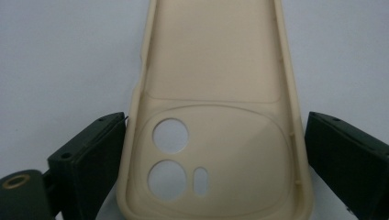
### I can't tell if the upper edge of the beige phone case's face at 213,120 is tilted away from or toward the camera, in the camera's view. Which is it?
Away.

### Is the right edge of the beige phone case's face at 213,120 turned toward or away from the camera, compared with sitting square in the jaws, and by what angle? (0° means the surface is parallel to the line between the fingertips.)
0°.

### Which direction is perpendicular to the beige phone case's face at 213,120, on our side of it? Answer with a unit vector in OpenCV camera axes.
x=-0.01, y=-0.35, z=-0.94

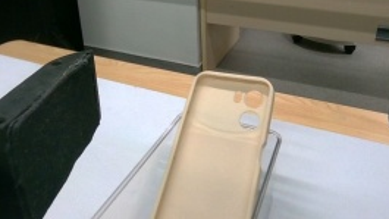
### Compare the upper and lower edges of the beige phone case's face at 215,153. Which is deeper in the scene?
Upper.

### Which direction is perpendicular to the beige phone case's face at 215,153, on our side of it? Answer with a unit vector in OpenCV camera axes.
x=-0.21, y=-0.40, z=-0.89

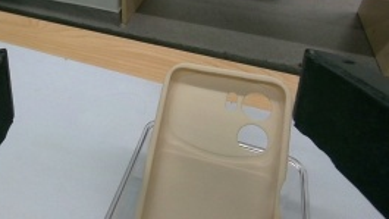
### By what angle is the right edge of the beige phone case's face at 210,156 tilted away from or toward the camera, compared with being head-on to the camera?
5° away.

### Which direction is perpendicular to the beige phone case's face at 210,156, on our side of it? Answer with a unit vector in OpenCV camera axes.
x=0.04, y=-0.22, z=-0.97

